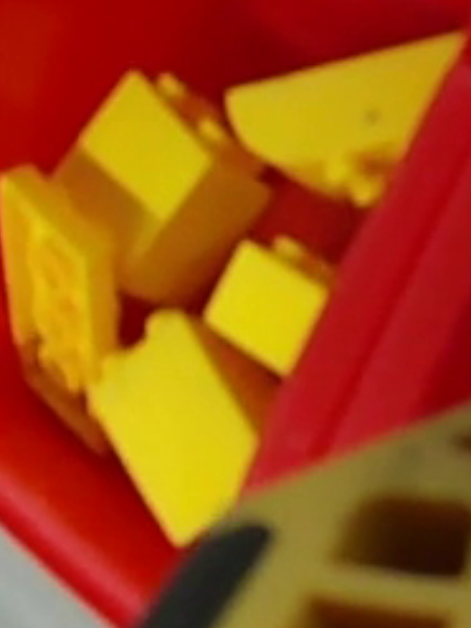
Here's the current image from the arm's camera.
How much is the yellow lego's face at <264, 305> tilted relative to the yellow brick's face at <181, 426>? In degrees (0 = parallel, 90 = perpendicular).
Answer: 1°
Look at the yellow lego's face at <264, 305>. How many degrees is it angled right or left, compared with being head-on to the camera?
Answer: left by 29°
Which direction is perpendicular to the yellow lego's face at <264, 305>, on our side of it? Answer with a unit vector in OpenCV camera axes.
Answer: x=-0.51, y=-0.12, z=-0.85
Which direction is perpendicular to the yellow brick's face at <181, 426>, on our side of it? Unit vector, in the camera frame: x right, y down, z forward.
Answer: x=-0.52, y=-0.14, z=-0.84
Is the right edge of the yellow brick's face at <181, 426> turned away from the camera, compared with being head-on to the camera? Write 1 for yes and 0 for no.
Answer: 0
